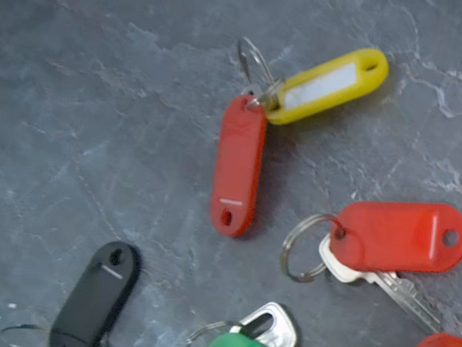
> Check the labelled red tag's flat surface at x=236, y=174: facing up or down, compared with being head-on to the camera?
Up
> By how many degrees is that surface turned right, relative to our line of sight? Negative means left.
-54
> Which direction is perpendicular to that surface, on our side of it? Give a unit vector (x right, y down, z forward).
(-0.79, -0.24, -0.56)
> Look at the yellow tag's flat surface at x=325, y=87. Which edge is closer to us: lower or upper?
The lower edge
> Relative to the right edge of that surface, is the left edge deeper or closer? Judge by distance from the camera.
Deeper
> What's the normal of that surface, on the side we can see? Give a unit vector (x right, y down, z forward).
(-0.64, -0.59, -0.50)
